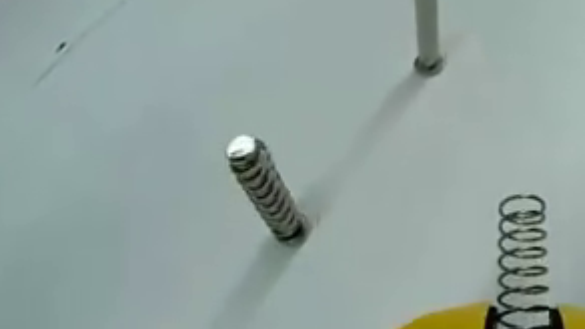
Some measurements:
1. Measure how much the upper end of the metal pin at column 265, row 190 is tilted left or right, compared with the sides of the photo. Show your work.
Ends: upper column 236, row 138; lower column 298, row 240
Result: left by 31 deg
